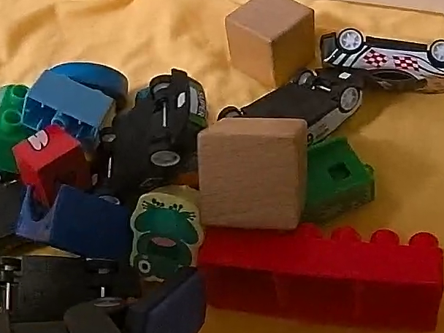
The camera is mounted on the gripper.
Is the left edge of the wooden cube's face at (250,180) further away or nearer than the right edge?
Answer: Further away.
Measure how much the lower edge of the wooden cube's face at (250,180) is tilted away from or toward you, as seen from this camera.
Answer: 13° away from me.
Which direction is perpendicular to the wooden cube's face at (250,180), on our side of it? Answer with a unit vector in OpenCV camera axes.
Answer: x=-0.24, y=0.20, z=-0.95
